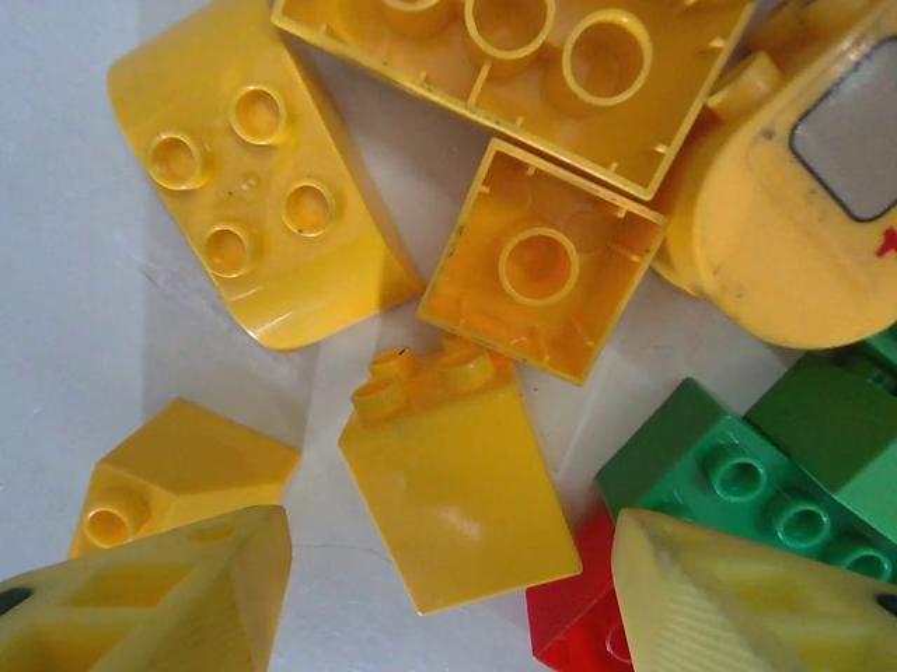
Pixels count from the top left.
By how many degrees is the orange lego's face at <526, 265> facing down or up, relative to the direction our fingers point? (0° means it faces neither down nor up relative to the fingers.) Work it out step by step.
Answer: Normal (right, down, forward): [0.04, 0.25, -0.97]
Fingers: [0.01, -0.45, 0.89]
Result: Up by 12°
